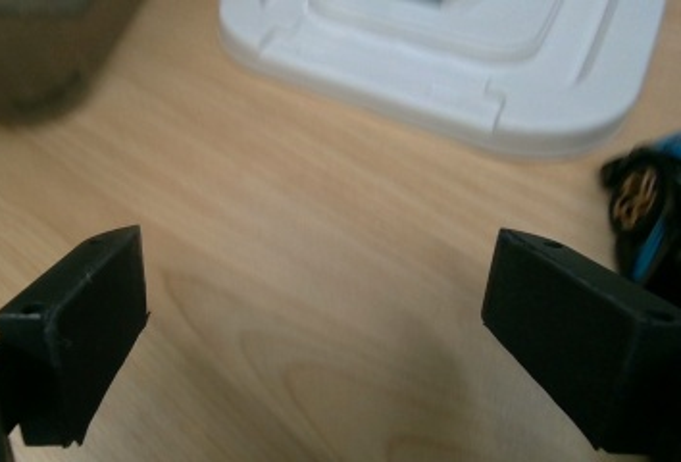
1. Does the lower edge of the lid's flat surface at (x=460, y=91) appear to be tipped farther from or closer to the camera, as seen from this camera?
closer
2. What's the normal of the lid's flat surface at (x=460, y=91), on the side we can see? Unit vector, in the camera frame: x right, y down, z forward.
(0.06, -0.57, -0.82)
